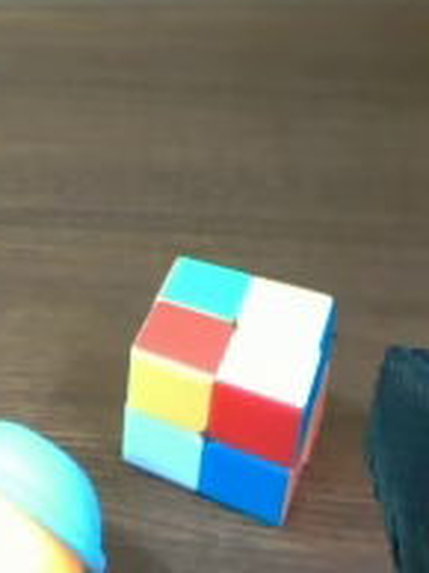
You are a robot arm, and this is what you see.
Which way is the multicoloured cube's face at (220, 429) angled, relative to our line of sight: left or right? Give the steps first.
Normal (right, down, forward): [-0.30, 0.59, -0.75]
Result: left
